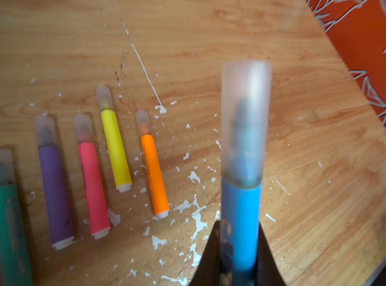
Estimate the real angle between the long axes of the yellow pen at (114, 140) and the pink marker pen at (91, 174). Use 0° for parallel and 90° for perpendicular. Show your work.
Ends: upper (101, 85); lower (125, 191)
Axis, lower to upper (right, down, forward): [-0.33, -0.90, 0.28]
Other ends: upper (80, 113); lower (102, 237)
Other axis, lower to upper: [-0.32, -0.90, 0.29]
Result: 1°.
